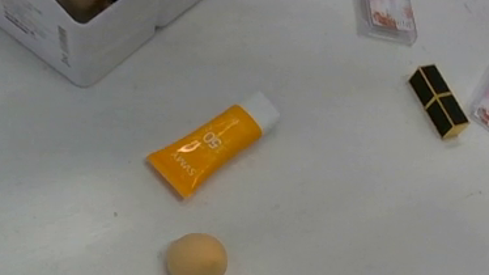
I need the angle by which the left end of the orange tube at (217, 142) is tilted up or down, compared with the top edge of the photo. 35 degrees down
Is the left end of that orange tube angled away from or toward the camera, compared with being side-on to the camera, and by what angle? 26 degrees toward
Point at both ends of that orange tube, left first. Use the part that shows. (162, 181) and (273, 104)
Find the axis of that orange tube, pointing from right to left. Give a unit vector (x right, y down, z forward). (-0.72, 0.50, -0.48)
